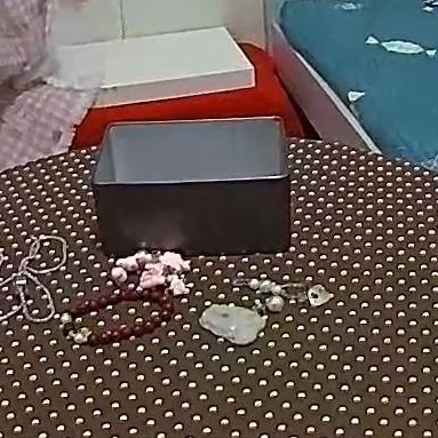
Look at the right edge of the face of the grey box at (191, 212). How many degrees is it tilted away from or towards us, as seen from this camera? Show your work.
Normal (right, down, forward): [-0.02, 0.57, -0.82]
Result: towards by 4°
